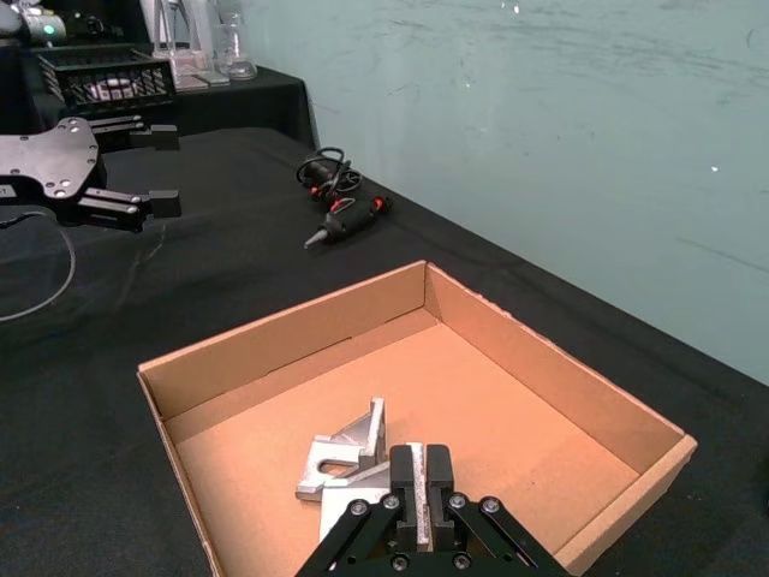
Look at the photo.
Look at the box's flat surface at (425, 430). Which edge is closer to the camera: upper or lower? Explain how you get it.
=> Normal (right, down, forward): (0.01, -0.83, -0.55)
Result: The lower edge.
